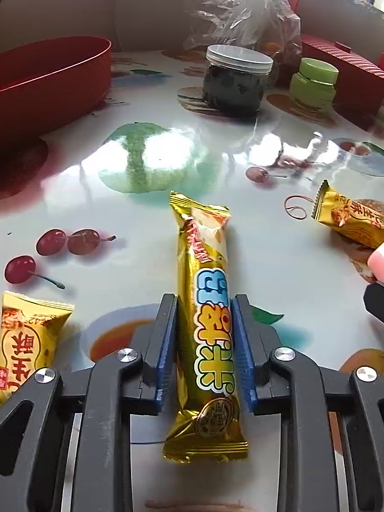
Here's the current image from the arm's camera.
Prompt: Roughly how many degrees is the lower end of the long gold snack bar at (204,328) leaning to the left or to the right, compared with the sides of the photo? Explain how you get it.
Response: Ends: lower (209,463); upper (199,190)
Result: right by 2°

